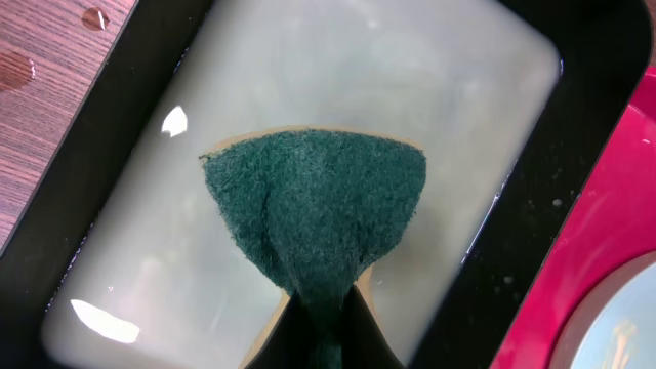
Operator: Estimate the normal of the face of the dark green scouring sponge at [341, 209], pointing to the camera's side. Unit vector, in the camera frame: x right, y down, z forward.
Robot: x=0.13, y=0.03, z=-0.99
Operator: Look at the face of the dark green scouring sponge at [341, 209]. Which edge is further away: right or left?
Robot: right
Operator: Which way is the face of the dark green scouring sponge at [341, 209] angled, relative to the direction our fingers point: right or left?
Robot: right
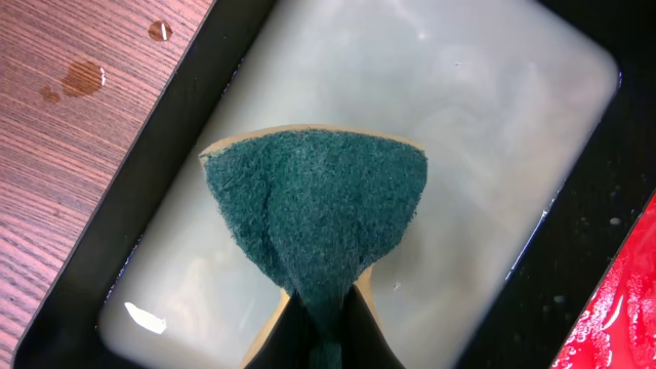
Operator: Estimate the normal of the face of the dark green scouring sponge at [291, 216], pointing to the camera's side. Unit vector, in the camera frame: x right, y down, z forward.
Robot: x=0.01, y=0.02, z=-1.00
